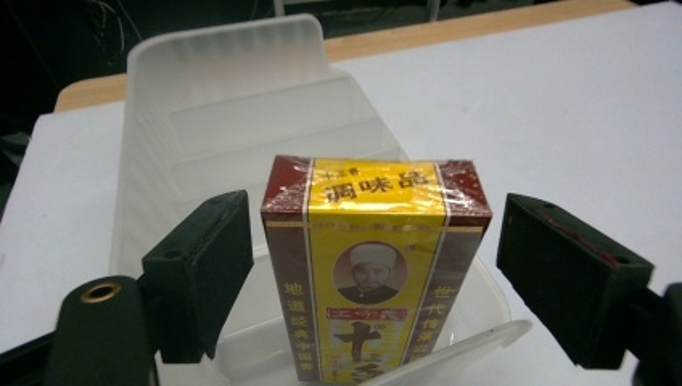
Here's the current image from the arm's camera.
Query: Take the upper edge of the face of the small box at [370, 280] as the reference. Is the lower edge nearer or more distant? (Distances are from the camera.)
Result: more distant
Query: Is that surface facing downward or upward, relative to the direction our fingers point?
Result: downward
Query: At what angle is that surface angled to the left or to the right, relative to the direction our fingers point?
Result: 1 degree to the left
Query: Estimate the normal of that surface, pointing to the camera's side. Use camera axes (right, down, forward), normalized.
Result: [-0.01, 0.66, -0.75]
